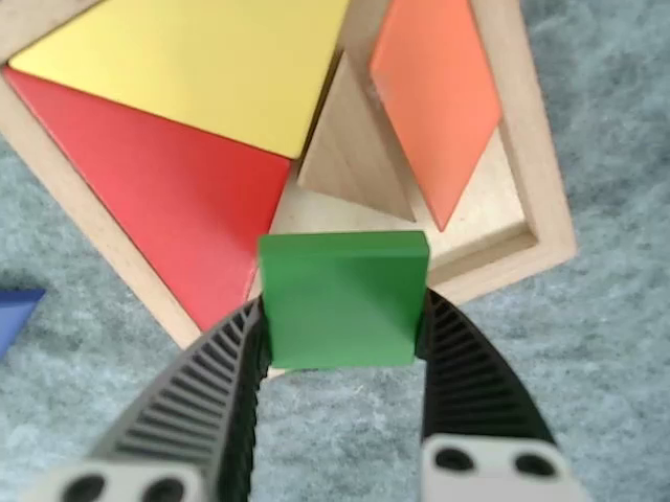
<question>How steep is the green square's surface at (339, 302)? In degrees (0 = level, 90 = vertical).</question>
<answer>4°</answer>
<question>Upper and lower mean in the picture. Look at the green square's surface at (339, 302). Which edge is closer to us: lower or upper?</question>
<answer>The upper edge</answer>
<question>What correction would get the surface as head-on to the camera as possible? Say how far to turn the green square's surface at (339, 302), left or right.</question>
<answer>Turn it 2° left</answer>
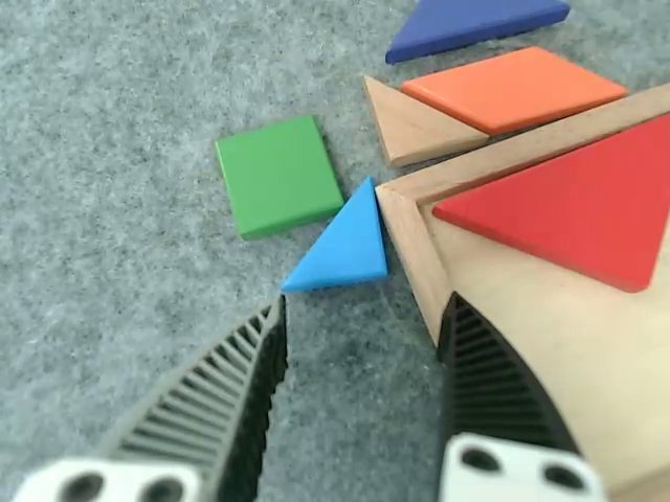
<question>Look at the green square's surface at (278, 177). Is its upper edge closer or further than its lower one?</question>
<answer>Further</answer>
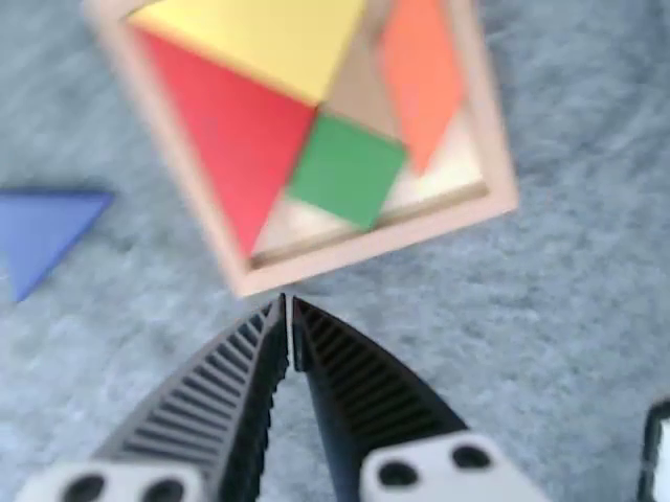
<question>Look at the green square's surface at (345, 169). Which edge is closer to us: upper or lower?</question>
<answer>The upper edge</answer>
